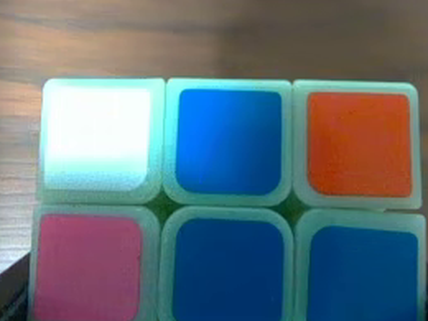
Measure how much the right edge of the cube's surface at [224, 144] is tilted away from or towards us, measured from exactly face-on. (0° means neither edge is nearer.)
0°

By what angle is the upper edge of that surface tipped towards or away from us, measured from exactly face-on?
away by 8°

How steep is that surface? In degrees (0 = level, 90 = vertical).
7°

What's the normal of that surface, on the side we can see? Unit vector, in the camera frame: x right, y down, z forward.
(-0.02, -0.10, -0.99)

